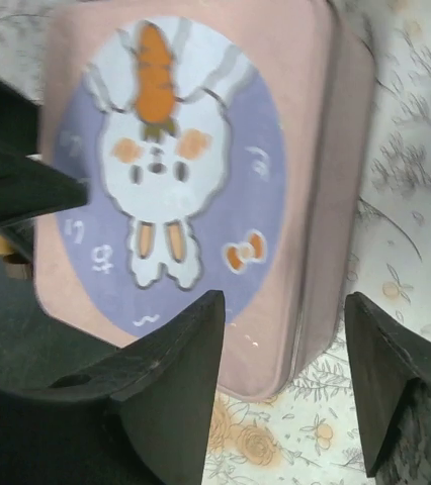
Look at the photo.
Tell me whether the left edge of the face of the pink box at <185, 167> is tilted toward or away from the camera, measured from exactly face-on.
Away
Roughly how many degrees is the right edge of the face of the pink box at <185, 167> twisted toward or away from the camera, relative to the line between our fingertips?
Toward by 29 degrees
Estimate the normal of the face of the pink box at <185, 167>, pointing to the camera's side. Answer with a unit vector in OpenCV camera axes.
(-0.63, 0.08, -0.77)
